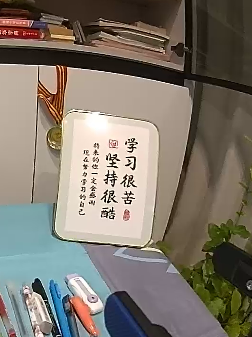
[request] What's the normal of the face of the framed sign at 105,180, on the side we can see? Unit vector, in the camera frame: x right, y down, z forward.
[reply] (0.27, -0.11, -0.96)
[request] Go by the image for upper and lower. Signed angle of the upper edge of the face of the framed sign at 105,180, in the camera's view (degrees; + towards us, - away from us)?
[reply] -4
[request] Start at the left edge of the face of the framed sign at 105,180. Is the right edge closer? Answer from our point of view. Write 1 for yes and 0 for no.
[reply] 0
